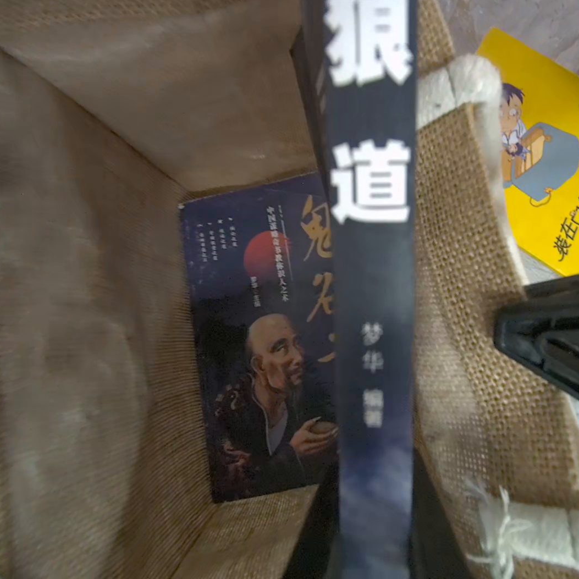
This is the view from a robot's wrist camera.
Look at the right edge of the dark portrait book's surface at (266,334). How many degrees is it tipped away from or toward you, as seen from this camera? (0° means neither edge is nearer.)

15 deg toward

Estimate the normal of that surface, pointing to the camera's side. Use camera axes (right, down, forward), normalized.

x=-0.21, y=-0.01, z=-0.98

